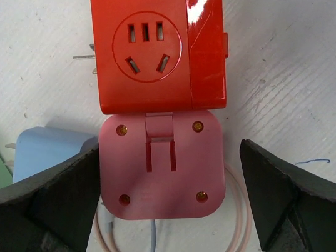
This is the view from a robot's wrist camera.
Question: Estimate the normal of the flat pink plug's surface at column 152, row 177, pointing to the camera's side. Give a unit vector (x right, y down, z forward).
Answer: (-0.13, 0.04, -0.99)

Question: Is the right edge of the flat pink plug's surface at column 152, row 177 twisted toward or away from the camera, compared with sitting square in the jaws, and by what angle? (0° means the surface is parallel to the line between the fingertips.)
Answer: 3° toward the camera

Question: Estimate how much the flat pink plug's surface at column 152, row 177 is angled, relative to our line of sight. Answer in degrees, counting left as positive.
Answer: 11

